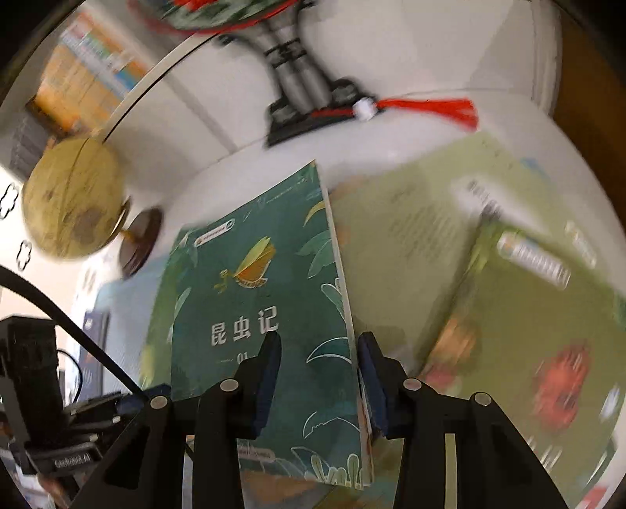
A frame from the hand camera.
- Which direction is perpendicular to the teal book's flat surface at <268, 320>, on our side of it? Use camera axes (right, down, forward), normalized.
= [-0.48, -0.43, -0.77]
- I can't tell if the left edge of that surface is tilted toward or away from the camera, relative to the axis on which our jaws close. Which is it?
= away
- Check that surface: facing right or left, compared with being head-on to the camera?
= left
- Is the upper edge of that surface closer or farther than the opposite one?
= farther
